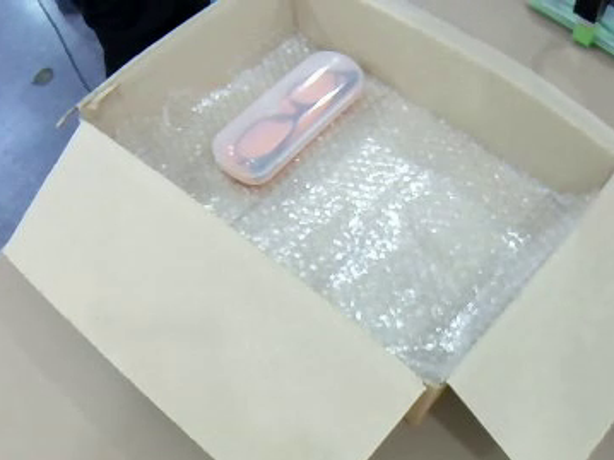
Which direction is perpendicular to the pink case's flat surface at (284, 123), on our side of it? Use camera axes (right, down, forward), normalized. (-0.04, -0.48, -0.87)
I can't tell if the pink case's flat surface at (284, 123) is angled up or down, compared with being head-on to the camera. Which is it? Up
